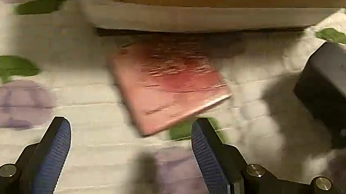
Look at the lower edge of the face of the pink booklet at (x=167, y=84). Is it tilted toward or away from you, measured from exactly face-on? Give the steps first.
Normal (right, down, forward): x=0.20, y=-0.30, z=-0.93
Result: toward
